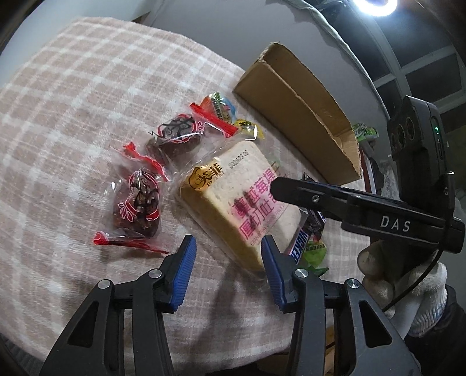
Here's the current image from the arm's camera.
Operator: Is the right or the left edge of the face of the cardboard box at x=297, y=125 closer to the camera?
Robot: right
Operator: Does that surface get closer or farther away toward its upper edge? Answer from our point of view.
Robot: closer
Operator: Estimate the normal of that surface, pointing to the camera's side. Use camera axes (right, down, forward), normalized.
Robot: [-0.40, 0.81, -0.42]
